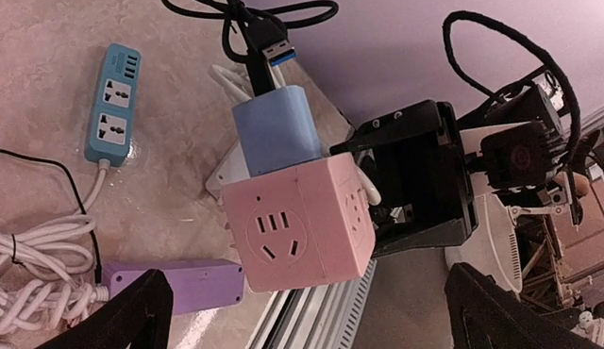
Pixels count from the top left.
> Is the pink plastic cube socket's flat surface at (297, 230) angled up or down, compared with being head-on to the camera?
Down.
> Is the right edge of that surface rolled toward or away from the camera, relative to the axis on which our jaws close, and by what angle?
Toward by 17 degrees.
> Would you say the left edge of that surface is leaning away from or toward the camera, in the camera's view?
Away.
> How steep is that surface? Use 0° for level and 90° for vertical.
69 degrees.
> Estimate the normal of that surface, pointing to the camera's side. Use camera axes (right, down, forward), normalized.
(-0.30, 0.12, -0.95)
